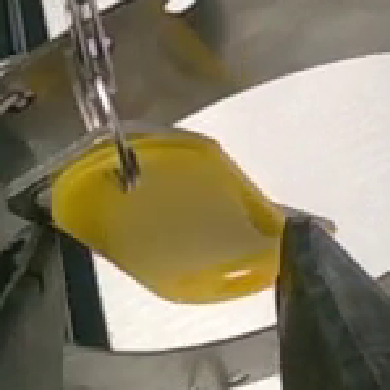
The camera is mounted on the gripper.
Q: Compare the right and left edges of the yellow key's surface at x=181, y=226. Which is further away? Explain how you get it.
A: Normal (right, down, forward): [0.14, 0.74, -0.66]
Result: right
